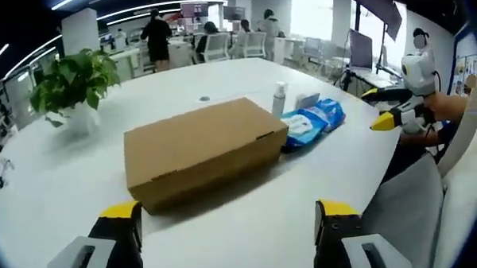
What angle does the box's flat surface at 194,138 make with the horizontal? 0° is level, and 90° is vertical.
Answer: 0 degrees.
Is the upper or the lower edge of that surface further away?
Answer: The upper edge.
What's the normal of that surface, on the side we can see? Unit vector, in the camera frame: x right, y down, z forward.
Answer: (0.02, -0.80, -0.60)
